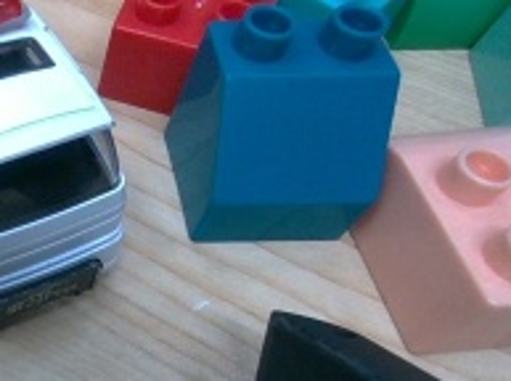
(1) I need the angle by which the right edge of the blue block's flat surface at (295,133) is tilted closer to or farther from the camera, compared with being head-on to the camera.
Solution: 28 degrees farther
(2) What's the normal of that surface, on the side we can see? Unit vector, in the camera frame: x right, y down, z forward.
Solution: (0.42, 0.11, -0.90)
